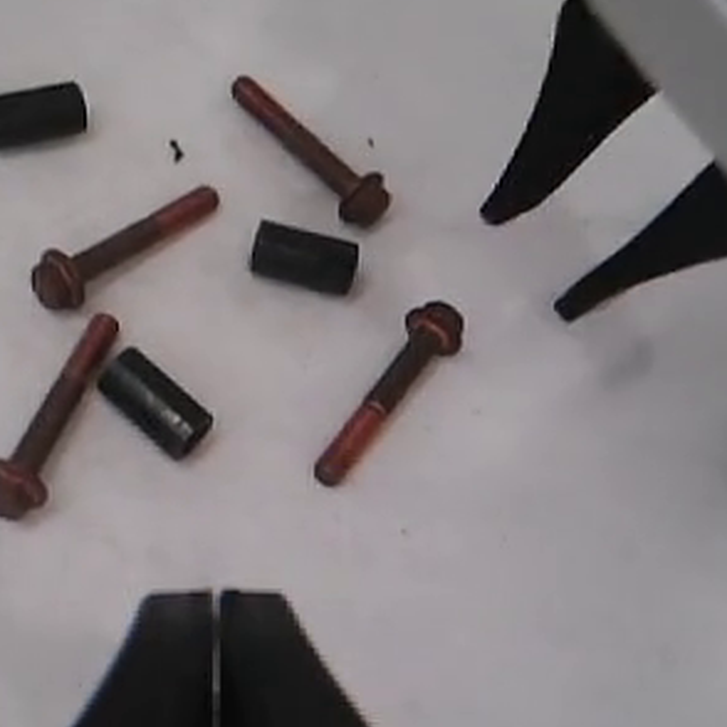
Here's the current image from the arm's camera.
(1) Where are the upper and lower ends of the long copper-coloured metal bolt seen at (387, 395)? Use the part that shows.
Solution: (453, 307) and (322, 481)
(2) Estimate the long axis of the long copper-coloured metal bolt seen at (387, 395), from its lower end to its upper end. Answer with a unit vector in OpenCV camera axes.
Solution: x=0.52, y=-0.67, z=0.53
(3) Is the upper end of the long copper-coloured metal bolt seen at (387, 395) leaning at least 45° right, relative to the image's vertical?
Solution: No
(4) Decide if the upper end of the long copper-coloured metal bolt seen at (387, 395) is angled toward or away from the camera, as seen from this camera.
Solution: Away from the camera
